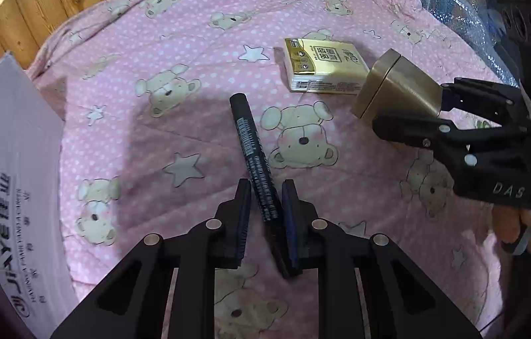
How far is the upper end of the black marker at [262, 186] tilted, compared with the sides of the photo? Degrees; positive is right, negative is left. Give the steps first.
Ends: upper [237, 93]; lower [290, 277]
Result: -16
